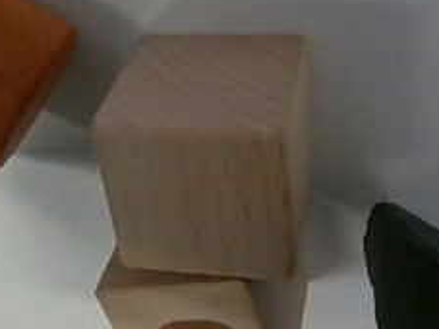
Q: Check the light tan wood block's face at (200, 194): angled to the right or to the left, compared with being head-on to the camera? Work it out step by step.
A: Normal (right, down, forward): (-0.22, 0.61, -0.76)
Result: Left
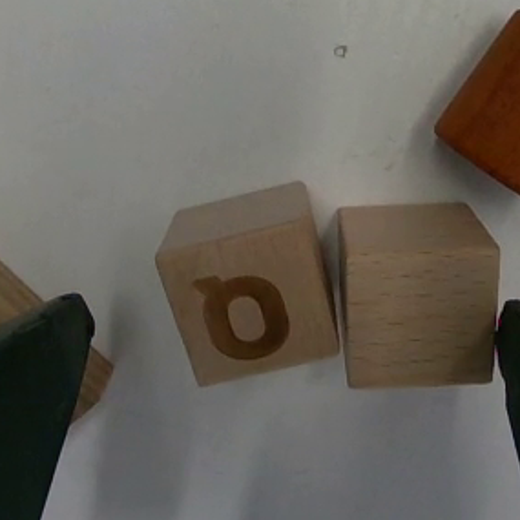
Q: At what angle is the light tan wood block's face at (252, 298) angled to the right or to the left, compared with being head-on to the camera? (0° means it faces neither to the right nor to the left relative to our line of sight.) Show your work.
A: Normal (right, down, forward): (-0.05, 0.35, -0.93)
Result: 4 deg left
